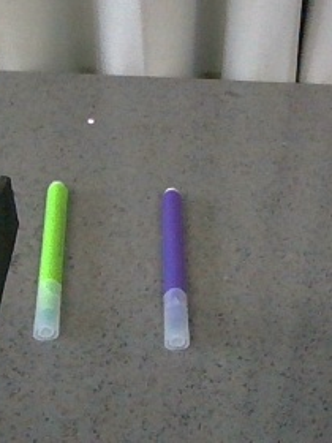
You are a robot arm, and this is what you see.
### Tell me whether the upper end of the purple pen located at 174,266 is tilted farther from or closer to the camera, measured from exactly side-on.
Farther

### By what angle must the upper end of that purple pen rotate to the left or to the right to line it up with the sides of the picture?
Turn it 2° right

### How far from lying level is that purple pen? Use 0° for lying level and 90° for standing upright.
2°

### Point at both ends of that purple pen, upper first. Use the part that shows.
171,189 and 177,349

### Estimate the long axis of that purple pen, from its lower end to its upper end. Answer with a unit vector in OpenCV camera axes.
[-0.03, -0.72, 0.69]

